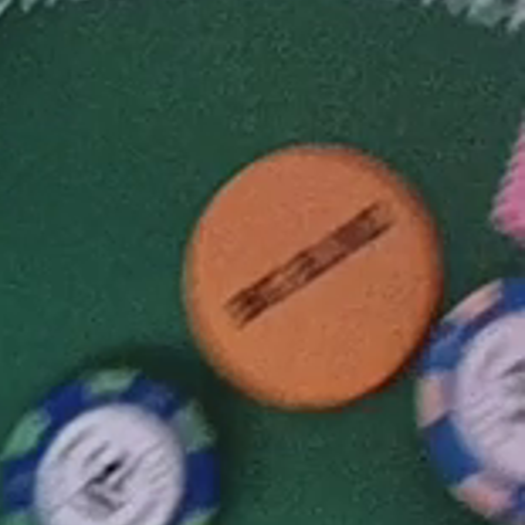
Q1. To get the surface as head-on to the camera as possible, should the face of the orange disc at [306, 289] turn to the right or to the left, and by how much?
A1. Turn it to the right by 7 degrees.

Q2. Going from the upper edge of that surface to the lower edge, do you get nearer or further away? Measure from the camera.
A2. Nearer.

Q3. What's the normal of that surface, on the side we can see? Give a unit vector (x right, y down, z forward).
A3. [-0.16, -0.37, -0.91]

